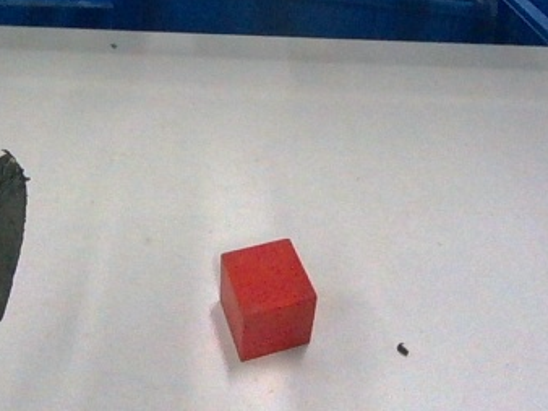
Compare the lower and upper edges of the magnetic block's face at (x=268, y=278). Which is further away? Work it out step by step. Normal (right, down, forward): x=0.01, y=-0.66, z=-0.76
Result: upper
